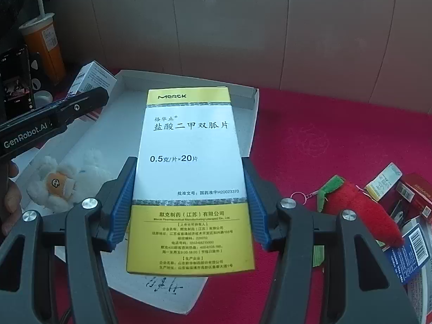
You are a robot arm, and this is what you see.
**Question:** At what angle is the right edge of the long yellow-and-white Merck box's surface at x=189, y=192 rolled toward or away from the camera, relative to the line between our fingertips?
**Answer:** Toward by 3 degrees

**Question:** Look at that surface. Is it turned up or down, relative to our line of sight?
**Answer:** Up

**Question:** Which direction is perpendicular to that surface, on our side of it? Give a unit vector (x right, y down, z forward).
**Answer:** (0.05, -0.49, -0.87)

